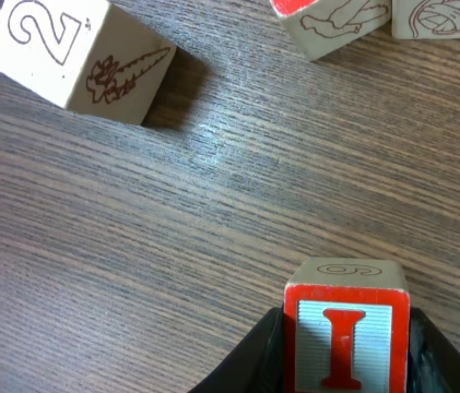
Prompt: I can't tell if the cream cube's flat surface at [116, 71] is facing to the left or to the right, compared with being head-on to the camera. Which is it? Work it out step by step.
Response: Normal (right, down, forward): x=0.81, y=0.48, z=-0.35
Result: Right.

